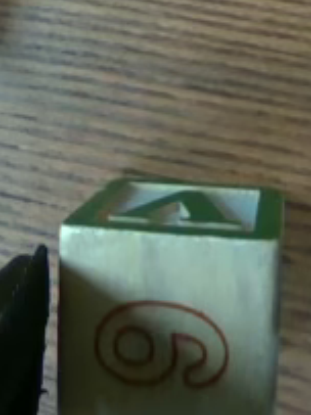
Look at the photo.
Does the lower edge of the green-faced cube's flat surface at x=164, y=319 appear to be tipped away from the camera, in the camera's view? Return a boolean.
true

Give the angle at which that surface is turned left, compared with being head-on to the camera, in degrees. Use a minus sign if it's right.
4

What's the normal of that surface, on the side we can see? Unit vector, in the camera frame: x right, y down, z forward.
(-0.09, 0.22, -0.97)

